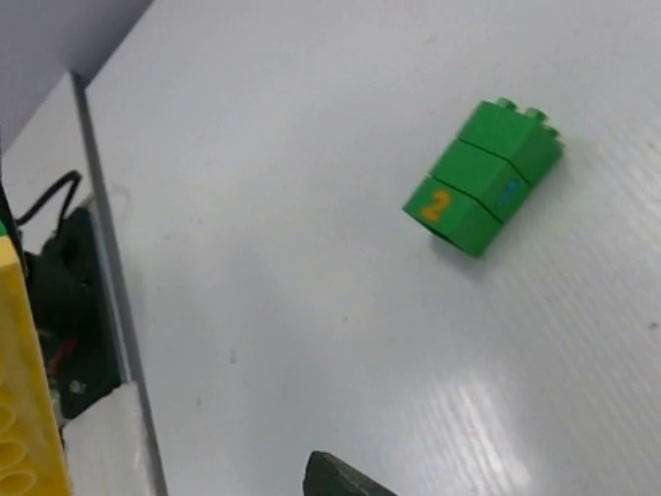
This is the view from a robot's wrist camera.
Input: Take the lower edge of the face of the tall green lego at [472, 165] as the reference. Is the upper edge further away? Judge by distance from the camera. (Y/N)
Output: Y
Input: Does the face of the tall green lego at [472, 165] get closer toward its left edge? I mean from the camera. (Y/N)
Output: N
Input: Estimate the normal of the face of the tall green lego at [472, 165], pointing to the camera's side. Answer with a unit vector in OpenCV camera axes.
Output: [-0.55, -0.27, -0.79]
